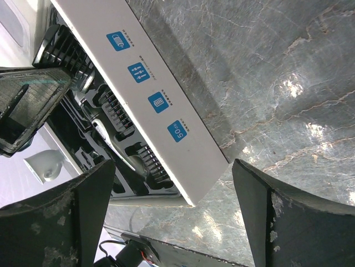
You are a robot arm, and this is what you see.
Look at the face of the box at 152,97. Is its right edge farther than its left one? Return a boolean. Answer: true
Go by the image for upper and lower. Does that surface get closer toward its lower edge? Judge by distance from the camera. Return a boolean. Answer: true
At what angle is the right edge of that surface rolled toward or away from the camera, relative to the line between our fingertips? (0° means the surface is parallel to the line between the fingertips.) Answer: 34 deg away from the camera
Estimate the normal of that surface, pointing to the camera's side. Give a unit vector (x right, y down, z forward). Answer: (0.57, -0.27, -0.78)
